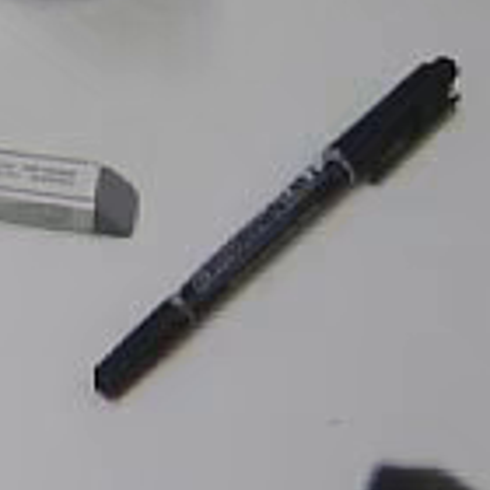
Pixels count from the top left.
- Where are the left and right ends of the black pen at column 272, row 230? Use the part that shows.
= column 93, row 387 and column 460, row 68
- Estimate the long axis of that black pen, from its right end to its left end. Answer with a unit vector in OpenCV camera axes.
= x=-0.64, y=0.57, z=-0.53
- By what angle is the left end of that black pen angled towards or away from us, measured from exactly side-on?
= 33 deg towards us
